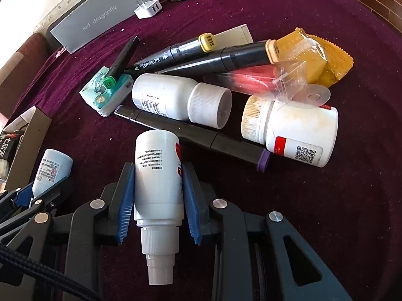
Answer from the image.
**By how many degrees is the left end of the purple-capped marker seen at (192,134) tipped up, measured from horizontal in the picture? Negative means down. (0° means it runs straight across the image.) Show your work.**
Ends: left (115,108); right (269,159)
Result: 18

